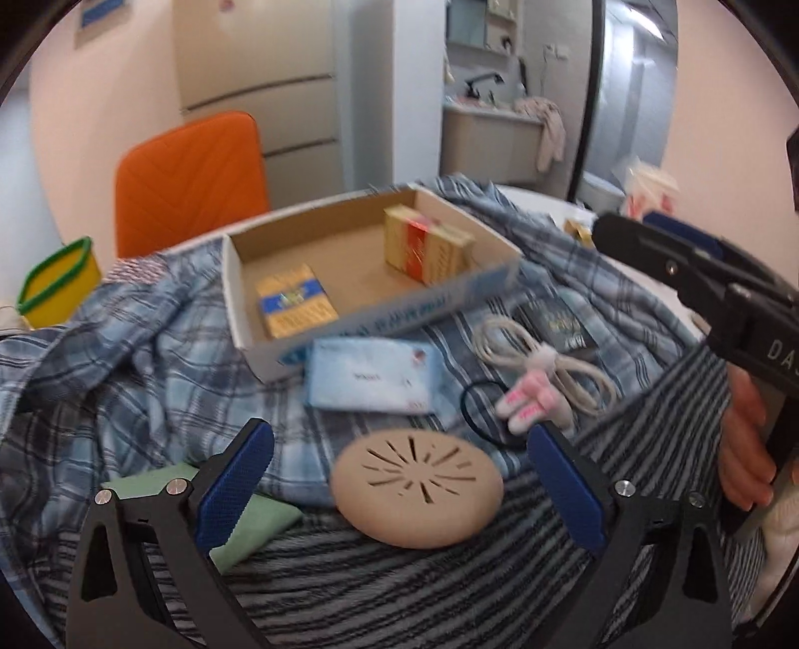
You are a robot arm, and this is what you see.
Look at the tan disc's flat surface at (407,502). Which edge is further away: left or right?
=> The right edge
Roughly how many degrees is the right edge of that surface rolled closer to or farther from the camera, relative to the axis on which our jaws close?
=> Farther from the camera by 5 degrees
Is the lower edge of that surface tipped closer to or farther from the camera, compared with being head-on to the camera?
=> Closer to the camera
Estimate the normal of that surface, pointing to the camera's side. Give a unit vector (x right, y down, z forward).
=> [0.10, -0.98, -0.20]
